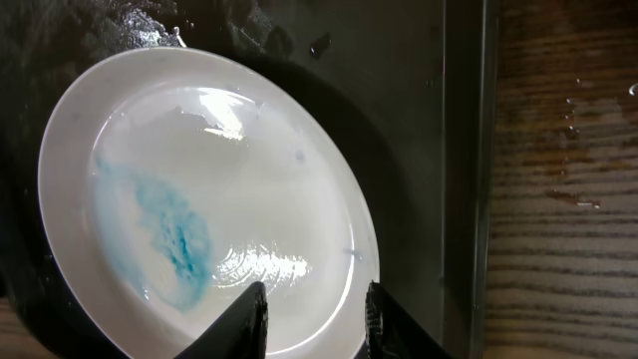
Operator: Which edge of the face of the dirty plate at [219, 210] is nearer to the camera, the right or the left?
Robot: right
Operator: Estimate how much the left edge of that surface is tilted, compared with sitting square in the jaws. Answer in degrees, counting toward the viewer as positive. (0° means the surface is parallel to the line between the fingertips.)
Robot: -16
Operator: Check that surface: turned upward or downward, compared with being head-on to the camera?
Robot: down
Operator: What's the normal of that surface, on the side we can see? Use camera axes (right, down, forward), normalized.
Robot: [-0.27, 0.27, -0.92]
